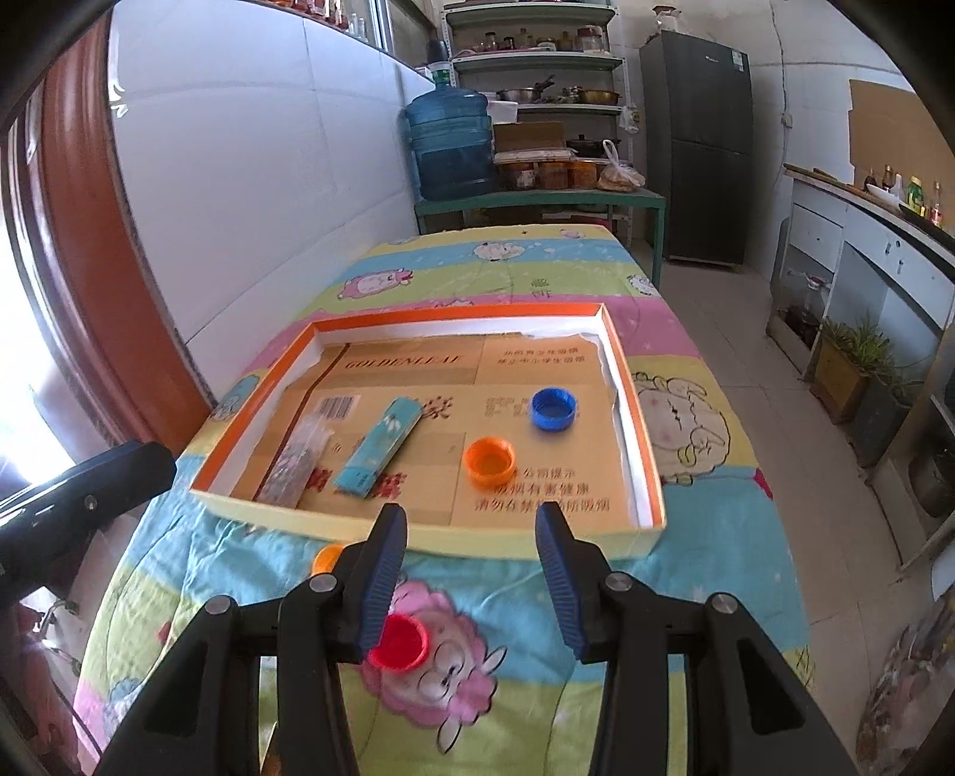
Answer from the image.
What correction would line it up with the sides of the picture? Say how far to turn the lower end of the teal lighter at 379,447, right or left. Turn it 36 deg right
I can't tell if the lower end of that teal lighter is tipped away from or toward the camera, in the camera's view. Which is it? Toward
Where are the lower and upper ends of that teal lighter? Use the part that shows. 344,496 and 415,398
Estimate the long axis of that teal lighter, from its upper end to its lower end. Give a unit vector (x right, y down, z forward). [-0.41, 0.65, -0.64]
